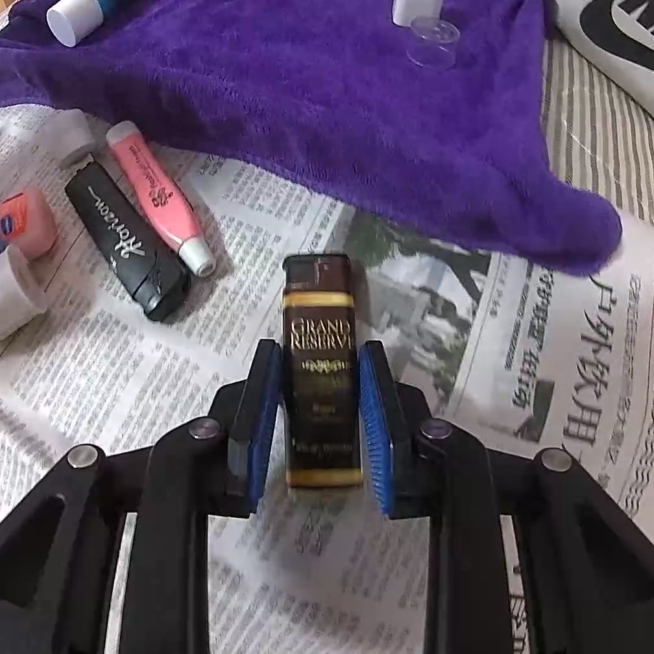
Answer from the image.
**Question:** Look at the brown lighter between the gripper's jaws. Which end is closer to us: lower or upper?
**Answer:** lower

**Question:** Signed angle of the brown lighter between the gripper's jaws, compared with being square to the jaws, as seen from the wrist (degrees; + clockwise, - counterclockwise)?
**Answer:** -2

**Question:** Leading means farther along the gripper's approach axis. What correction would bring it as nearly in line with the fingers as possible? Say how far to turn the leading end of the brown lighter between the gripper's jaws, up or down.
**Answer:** turn it down by 50 degrees

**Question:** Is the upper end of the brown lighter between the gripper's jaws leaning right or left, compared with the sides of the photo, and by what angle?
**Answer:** left by 1 degree

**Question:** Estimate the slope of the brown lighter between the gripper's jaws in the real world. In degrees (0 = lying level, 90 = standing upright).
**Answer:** 3 degrees

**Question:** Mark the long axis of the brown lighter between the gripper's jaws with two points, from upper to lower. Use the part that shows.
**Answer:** <317, 253> and <322, 489>

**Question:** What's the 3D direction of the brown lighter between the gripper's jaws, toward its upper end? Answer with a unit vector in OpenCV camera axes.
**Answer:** x=-0.03, y=-0.97, z=0.25

